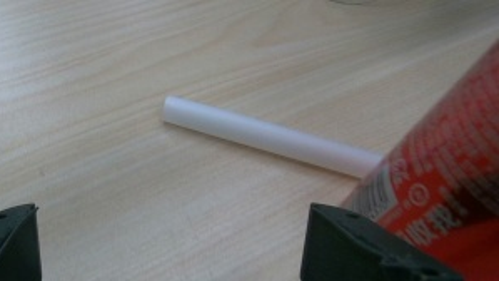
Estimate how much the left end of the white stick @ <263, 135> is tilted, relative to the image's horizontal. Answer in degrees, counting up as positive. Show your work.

Ends: left <163, 107>; right <377, 167>
Result: 16

